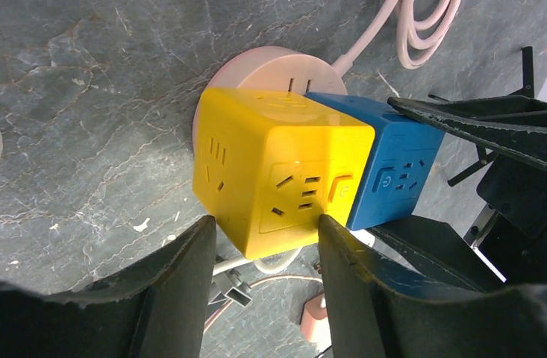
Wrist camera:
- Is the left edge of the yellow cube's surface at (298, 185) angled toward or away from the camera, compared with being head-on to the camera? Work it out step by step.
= Normal (right, down, forward): [0.54, 0.41, -0.73]
Result: toward
